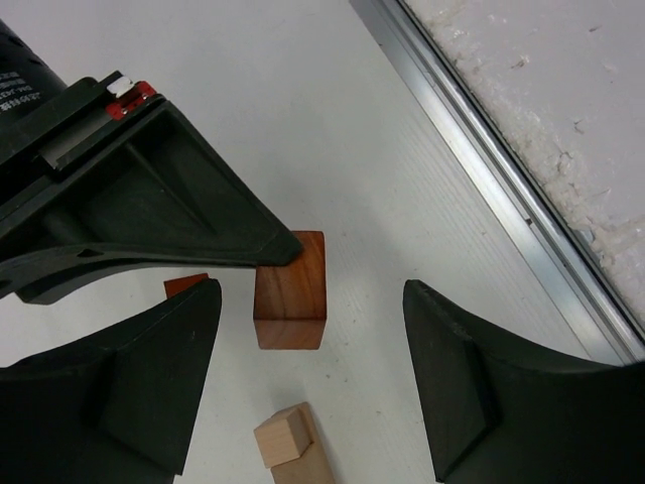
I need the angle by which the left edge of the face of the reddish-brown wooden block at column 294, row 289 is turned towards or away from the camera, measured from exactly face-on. away by 4 degrees
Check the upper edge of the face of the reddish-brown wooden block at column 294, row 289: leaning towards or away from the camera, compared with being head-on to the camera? away
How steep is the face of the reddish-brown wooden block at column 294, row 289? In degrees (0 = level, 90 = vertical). 20 degrees
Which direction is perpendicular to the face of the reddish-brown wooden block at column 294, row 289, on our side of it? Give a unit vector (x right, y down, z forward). (0.00, -0.38, -0.93)
